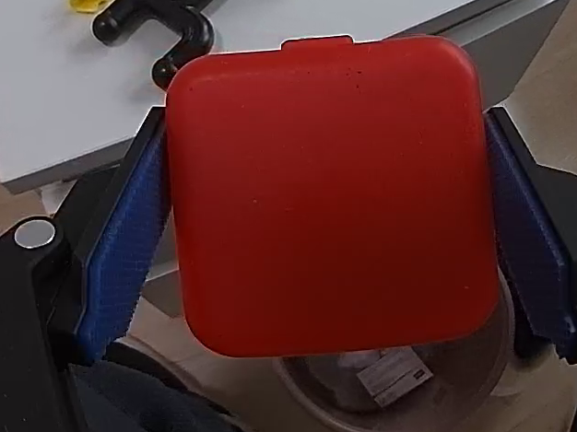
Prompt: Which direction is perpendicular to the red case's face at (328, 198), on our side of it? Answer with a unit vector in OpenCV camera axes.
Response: (-0.07, 0.13, -0.99)

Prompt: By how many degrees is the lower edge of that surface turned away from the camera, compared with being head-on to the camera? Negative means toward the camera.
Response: 6

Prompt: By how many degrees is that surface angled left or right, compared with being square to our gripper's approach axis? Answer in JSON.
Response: {"direction": "left", "degrees": 1}

